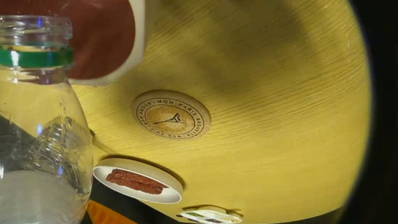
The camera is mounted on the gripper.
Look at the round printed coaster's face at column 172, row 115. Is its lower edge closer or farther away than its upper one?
Farther away.
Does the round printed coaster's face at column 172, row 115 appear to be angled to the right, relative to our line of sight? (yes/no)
No.
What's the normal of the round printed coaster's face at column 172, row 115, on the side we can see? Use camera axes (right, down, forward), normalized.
(-0.19, 0.79, -0.58)
